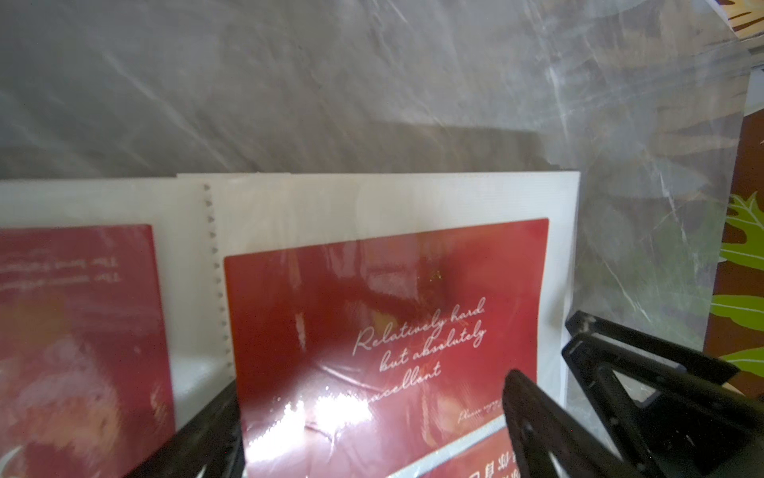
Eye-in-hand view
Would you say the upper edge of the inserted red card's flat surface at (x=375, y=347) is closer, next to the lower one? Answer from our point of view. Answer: yes
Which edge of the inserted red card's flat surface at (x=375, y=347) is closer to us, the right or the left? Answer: left
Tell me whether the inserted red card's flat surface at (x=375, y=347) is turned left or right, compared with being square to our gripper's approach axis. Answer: right
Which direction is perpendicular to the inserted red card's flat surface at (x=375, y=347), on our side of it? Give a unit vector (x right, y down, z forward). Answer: (0.44, 0.09, -0.89)
